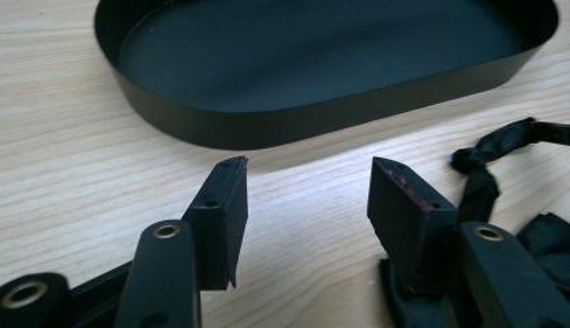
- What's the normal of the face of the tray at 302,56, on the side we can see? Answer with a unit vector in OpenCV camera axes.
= x=0.09, y=-0.52, z=-0.85
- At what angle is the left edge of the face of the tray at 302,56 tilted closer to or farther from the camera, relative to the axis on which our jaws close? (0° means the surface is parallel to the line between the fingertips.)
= Closer to the camera by 4 degrees
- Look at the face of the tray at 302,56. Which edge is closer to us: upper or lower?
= The lower edge
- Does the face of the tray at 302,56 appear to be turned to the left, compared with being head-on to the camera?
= No
